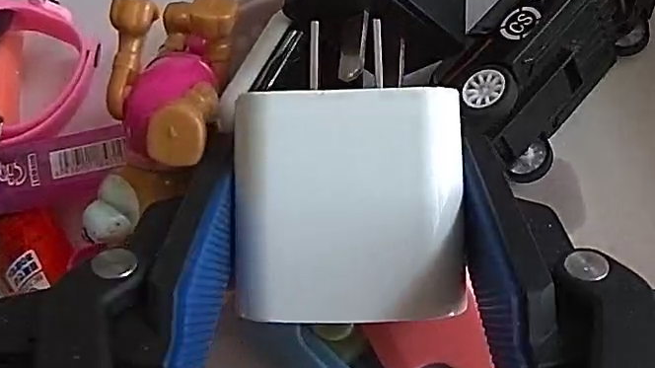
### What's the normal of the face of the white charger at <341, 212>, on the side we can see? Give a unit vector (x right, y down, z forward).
(-0.08, 0.08, -0.99)

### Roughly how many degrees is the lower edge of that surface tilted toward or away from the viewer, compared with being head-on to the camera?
7 degrees away

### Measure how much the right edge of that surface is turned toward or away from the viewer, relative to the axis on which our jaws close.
3 degrees toward

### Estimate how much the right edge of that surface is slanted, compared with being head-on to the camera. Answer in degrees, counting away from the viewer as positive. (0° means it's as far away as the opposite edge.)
-3

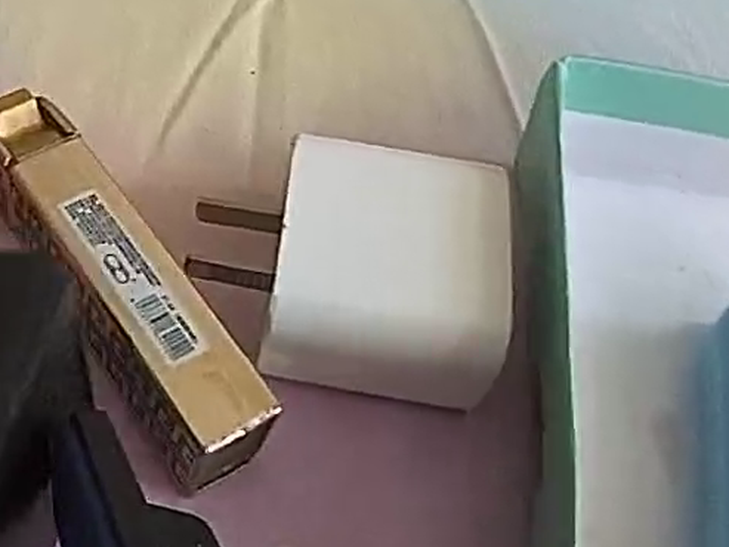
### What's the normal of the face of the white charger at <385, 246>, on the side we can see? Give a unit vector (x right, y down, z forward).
(0.21, -0.51, -0.84)

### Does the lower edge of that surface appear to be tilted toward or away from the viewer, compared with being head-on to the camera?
toward

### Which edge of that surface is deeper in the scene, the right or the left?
right

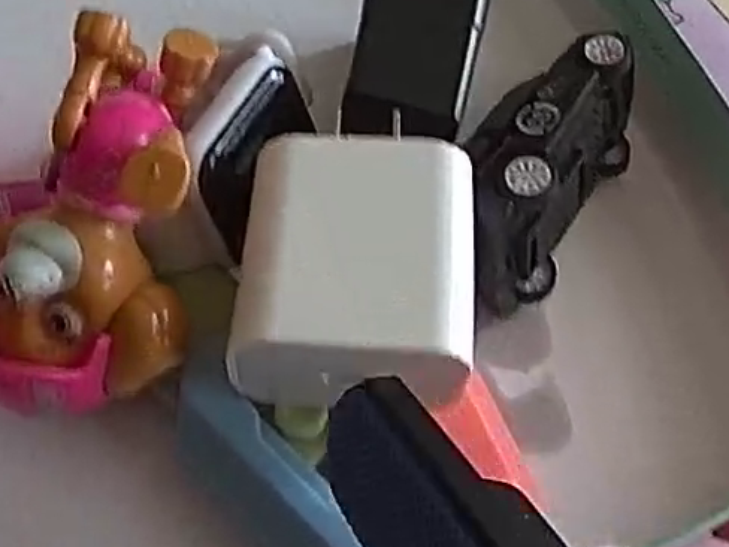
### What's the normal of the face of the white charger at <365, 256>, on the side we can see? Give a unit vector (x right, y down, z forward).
(0.09, -0.46, -0.88)

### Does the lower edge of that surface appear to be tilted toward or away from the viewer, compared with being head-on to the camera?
toward

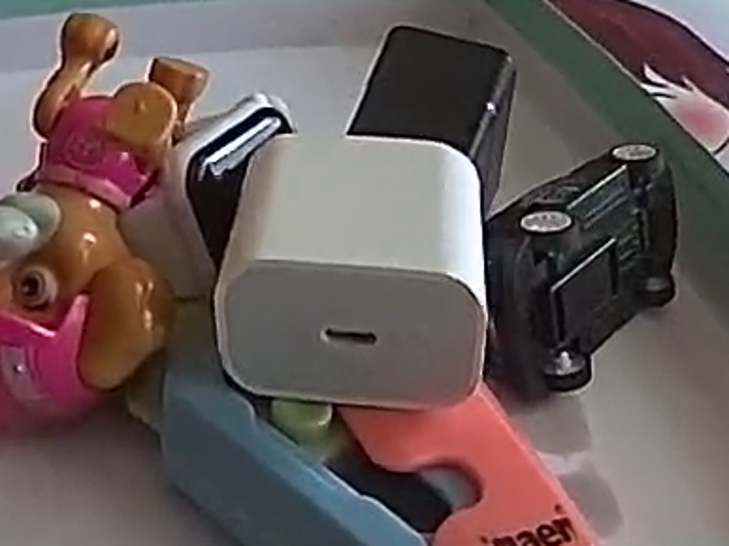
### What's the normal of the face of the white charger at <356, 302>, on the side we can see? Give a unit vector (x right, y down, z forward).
(-0.06, 0.52, -0.85)

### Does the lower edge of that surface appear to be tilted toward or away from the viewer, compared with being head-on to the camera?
away

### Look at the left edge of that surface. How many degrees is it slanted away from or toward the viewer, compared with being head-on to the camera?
4 degrees away

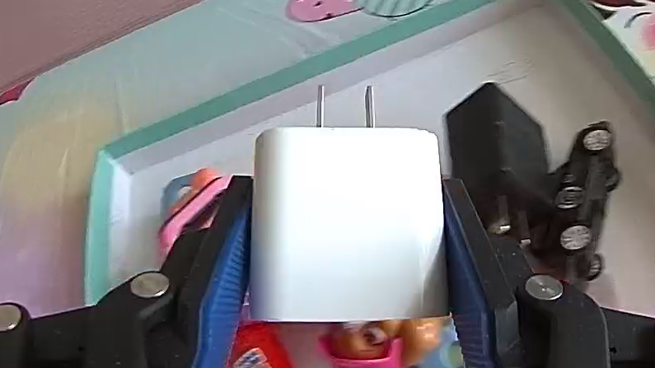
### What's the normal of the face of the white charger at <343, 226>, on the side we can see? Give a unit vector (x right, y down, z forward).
(-0.02, -0.20, -0.98)

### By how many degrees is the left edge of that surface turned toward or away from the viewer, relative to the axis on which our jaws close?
0 degrees

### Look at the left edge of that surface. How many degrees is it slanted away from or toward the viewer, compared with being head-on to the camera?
0 degrees

